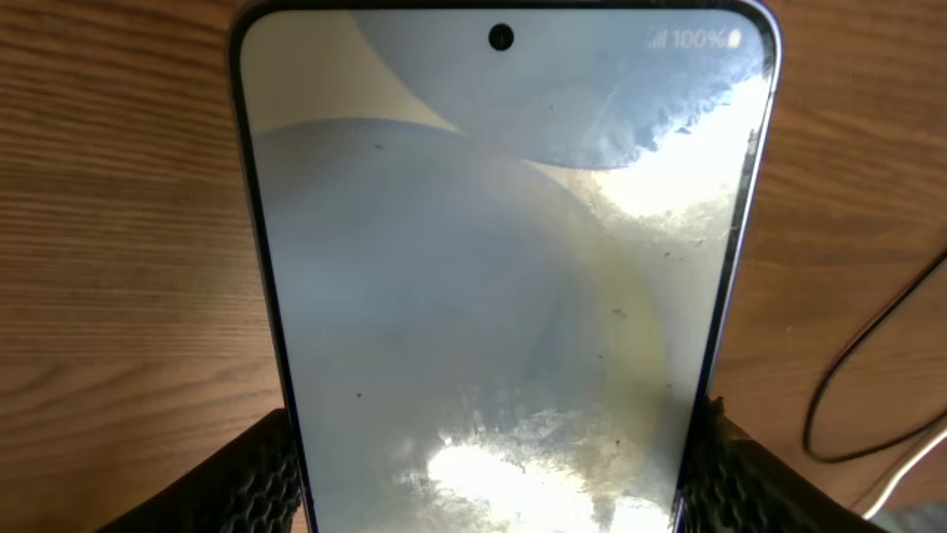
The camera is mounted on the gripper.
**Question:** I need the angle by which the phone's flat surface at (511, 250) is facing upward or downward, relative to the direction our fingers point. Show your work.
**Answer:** Normal (right, down, forward): [-0.02, 0.36, -0.93]
Fingers: [0.01, -0.44, 0.90]
Result: up by 5 deg

